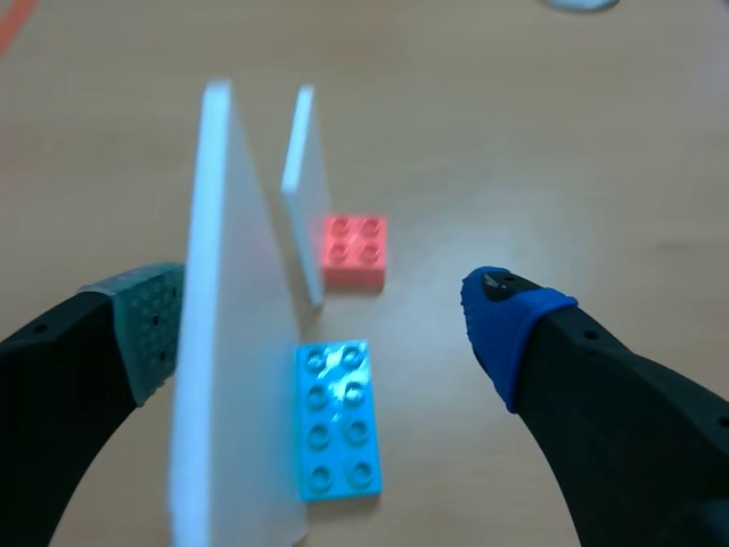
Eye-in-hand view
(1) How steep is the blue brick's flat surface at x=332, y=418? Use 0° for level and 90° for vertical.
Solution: 5 degrees
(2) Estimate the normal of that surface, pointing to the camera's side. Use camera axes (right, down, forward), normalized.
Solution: (0.03, -0.41, -0.91)
